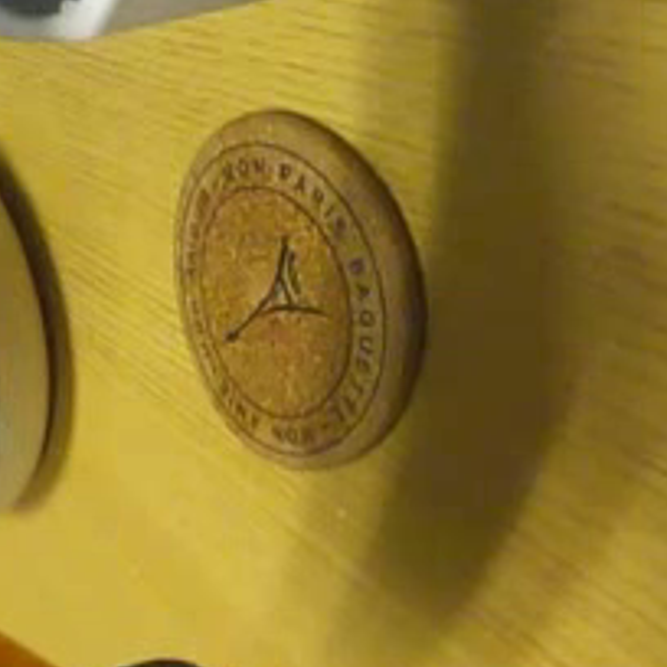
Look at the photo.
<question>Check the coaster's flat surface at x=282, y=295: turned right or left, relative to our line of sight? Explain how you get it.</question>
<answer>Normal (right, down, forward): (-0.77, 0.25, -0.59)
Result: Left.</answer>
